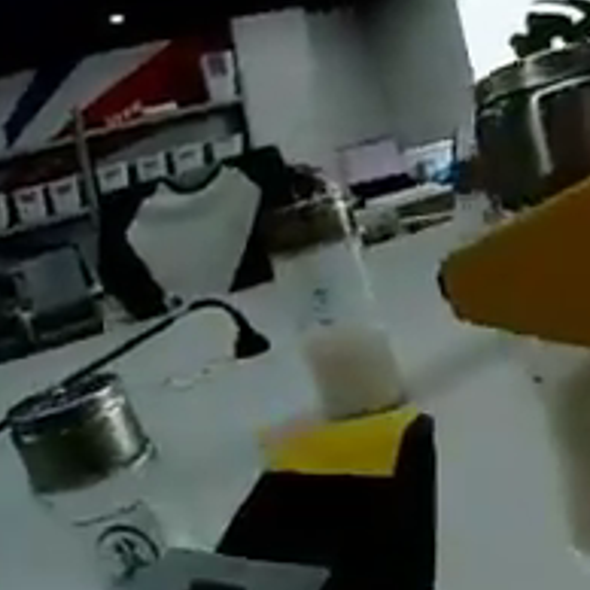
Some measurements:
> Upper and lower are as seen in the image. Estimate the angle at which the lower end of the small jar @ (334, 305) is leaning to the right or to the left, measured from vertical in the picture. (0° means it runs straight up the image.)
right by 16°
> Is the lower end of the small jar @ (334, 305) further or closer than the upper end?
further
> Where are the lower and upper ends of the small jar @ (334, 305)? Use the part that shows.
(368, 414) and (307, 193)
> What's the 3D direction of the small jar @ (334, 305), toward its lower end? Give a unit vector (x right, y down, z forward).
(0.25, 0.96, 0.14)
